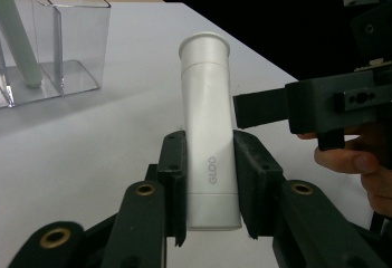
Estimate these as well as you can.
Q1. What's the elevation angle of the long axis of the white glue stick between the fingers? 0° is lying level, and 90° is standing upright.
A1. 20°

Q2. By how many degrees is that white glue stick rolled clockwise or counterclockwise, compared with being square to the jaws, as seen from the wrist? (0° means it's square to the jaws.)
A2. 2° CCW

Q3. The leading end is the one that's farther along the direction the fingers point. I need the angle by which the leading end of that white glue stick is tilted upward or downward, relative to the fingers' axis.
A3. 48° up

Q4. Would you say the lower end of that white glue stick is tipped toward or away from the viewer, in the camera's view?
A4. Toward

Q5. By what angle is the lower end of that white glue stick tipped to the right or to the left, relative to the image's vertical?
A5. 4° right

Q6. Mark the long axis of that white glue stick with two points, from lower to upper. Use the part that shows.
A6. x=216, y=230 and x=201, y=32

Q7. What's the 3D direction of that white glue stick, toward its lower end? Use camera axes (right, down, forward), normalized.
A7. [0.04, 0.91, -0.42]

